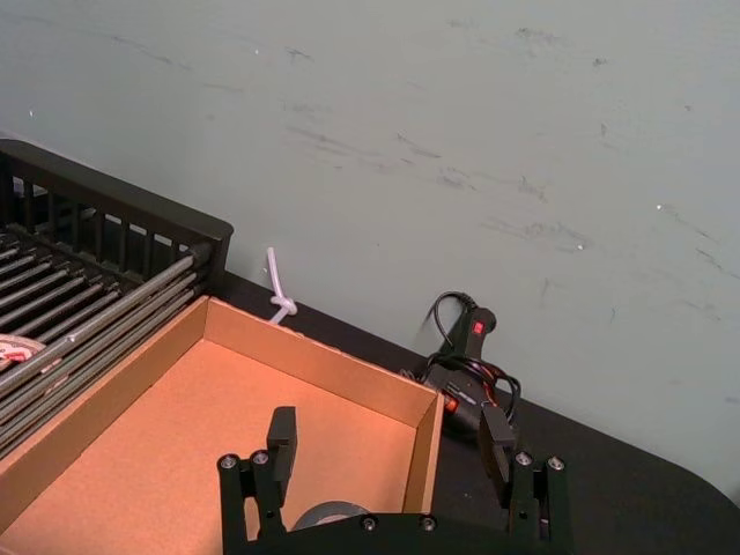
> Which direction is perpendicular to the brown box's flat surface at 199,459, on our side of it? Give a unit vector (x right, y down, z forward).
x=0.29, y=-0.84, z=-0.46
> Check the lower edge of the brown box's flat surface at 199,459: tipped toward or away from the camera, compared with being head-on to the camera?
toward
